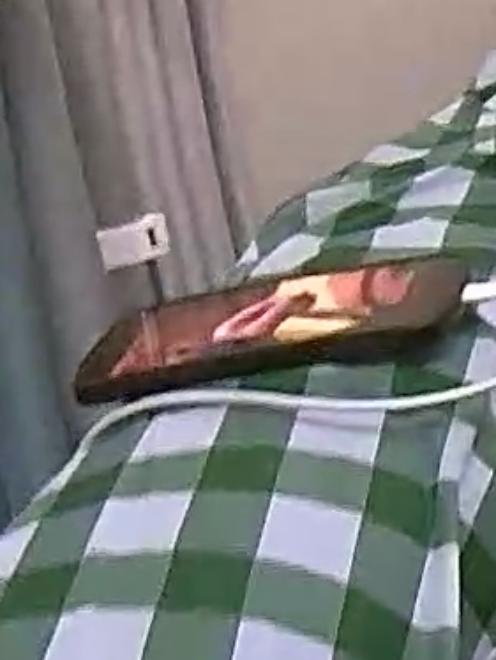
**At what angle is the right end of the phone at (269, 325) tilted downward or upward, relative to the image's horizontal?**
up by 10°

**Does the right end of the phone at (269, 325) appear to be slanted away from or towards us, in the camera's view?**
towards

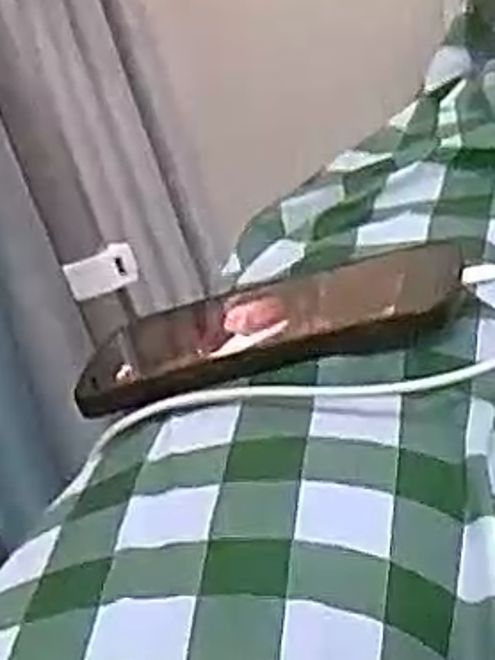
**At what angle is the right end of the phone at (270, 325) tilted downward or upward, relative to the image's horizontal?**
up by 15°

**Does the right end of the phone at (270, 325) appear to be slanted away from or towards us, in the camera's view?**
towards

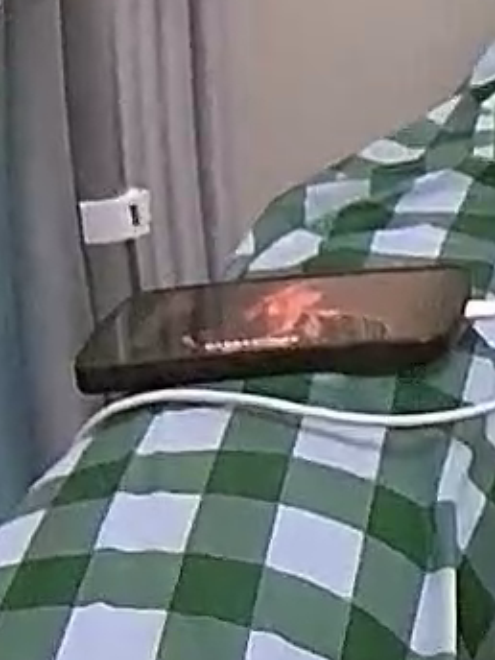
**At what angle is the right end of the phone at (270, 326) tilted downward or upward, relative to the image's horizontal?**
up by 5°

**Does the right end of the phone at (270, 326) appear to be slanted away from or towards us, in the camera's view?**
towards

